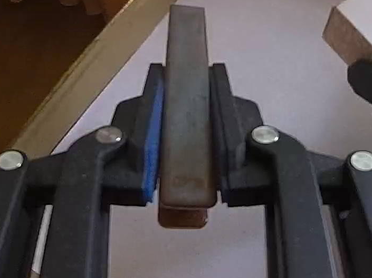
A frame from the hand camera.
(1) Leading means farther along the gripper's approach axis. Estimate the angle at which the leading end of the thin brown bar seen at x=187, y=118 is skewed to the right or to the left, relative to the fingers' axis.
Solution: 0°.
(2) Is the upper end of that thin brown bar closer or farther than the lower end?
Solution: Farther.
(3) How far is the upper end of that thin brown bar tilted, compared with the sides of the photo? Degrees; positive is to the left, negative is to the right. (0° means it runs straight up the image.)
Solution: 1
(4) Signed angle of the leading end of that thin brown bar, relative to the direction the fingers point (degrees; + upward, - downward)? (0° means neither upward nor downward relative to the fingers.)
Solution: 21
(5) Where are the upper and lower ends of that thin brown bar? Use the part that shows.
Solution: x=186, y=5 and x=188, y=229
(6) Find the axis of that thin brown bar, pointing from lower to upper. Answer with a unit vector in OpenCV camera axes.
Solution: x=-0.01, y=-0.89, z=0.47
